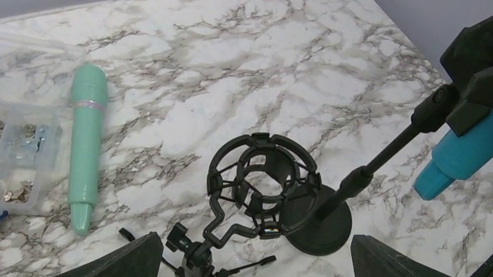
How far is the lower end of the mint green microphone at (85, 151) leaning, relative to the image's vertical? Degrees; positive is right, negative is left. -3
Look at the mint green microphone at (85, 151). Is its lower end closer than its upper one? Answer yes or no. yes
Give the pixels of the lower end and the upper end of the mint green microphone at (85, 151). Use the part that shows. (81, 235) and (91, 64)
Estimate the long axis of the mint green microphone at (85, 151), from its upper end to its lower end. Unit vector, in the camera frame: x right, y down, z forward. (0.09, 0.87, -0.48)
